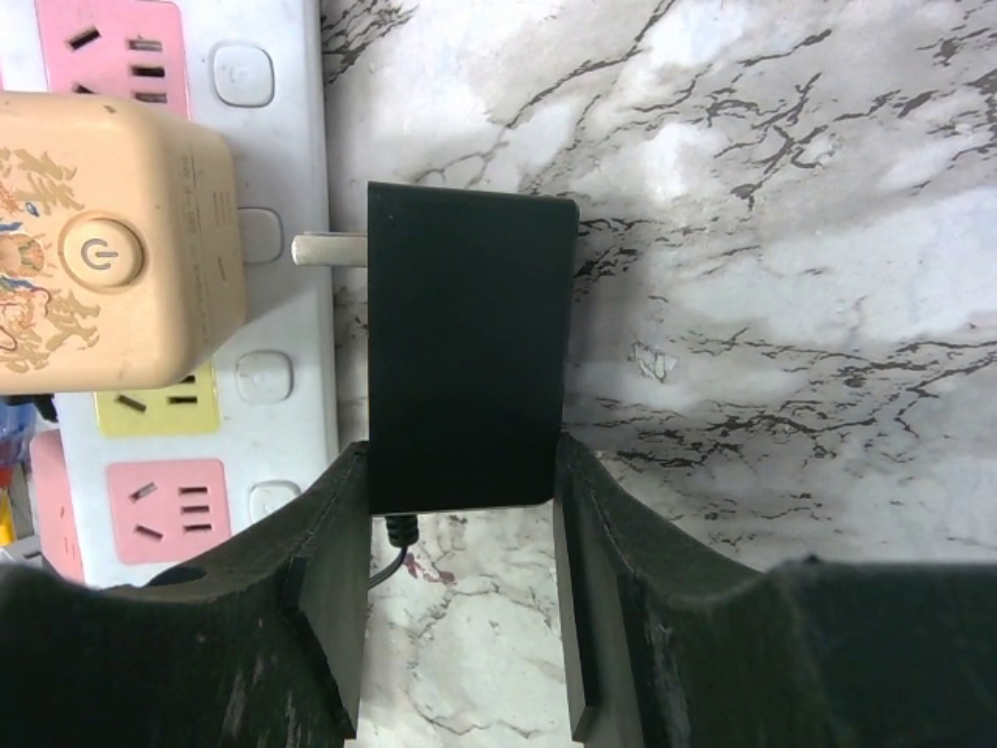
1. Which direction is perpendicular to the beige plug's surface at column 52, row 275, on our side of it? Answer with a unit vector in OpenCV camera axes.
(0.19, 0.27, -0.94)
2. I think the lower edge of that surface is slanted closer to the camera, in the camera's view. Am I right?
No.
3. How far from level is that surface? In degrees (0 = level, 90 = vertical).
46 degrees.
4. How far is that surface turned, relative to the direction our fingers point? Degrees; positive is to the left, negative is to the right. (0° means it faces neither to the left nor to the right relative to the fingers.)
-14
